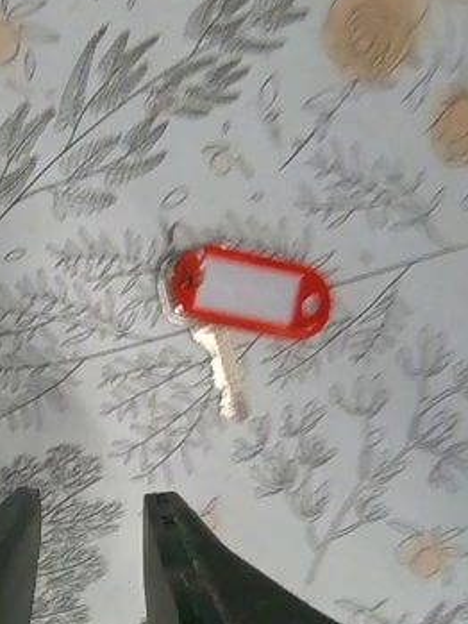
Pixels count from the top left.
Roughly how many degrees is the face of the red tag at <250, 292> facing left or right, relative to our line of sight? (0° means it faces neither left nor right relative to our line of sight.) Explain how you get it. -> Normal (right, down, forward): (0.36, 0.01, -0.93)
Result: right by 22 deg
